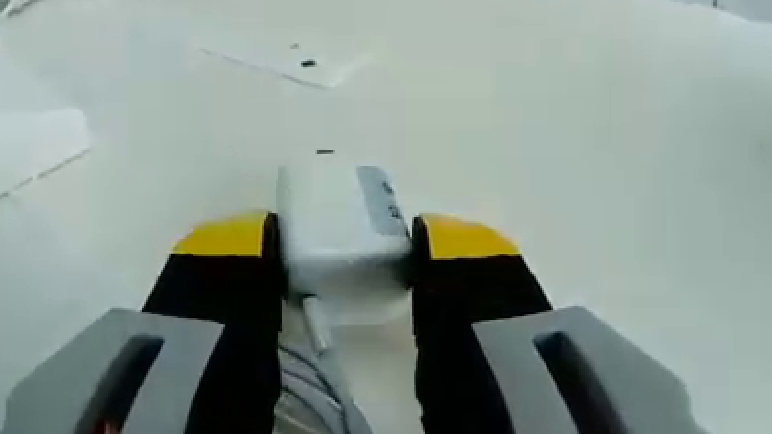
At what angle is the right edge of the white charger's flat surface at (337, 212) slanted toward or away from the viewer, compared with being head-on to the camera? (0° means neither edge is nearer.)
1° away

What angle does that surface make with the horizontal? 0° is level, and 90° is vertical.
2°

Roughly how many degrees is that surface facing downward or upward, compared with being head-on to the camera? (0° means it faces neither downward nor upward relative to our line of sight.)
48° up

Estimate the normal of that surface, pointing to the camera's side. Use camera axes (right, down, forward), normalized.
x=0.07, y=-0.74, z=-0.67

